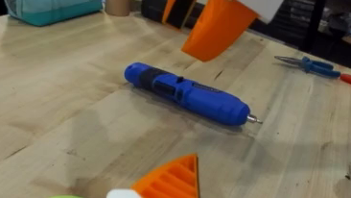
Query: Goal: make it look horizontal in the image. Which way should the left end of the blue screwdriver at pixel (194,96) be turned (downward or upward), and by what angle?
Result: Turn it 22 deg down
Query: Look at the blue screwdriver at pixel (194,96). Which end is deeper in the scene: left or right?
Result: Left
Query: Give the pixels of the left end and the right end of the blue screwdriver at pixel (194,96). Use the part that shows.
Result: (125,69) and (262,123)
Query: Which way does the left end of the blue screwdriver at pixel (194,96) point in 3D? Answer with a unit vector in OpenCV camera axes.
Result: (-0.88, -0.35, 0.33)
